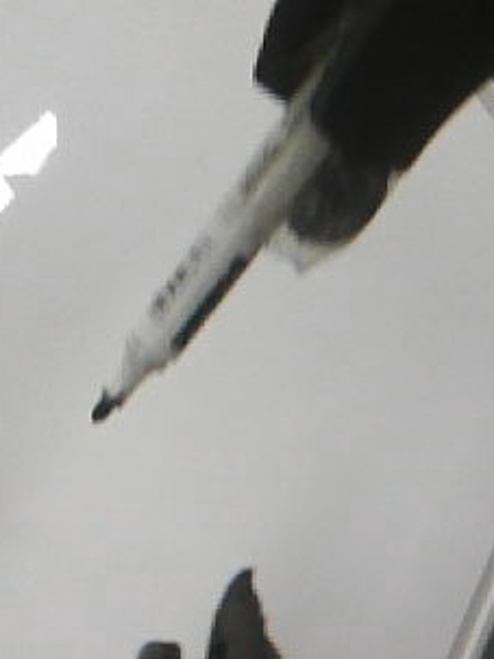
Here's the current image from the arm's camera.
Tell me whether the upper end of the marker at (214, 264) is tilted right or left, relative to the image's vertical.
right
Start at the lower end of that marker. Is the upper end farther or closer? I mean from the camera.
closer
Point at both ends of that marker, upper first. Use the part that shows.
(339, 93) and (97, 423)
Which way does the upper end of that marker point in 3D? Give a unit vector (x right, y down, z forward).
[0.57, -0.72, -0.39]
